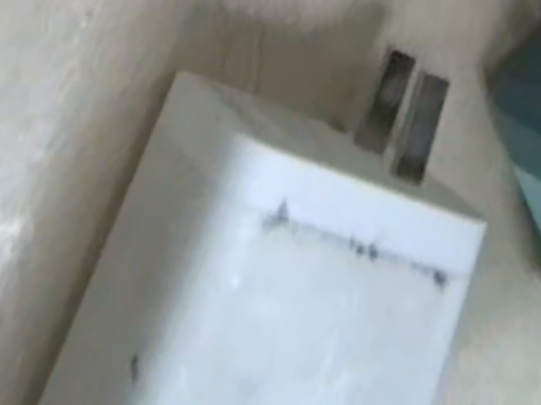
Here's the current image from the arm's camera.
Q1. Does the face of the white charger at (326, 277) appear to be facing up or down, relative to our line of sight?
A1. down

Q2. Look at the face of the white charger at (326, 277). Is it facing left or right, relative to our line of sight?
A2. right

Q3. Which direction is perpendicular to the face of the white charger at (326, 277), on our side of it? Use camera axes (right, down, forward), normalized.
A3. (0.43, 0.36, -0.82)

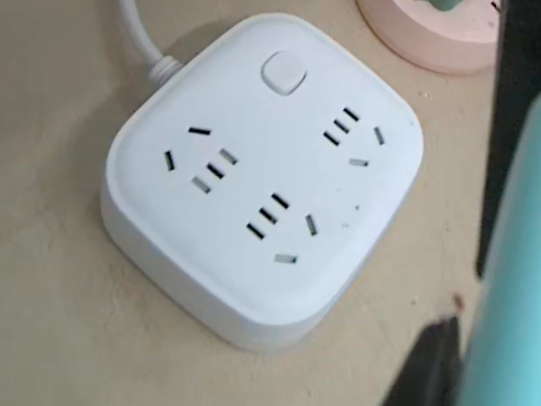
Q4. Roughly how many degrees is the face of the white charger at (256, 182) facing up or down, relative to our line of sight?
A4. up by 23°

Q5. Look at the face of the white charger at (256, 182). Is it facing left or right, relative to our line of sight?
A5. right

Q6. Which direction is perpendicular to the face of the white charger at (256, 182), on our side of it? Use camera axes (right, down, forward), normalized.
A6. (0.16, -0.37, -0.91)

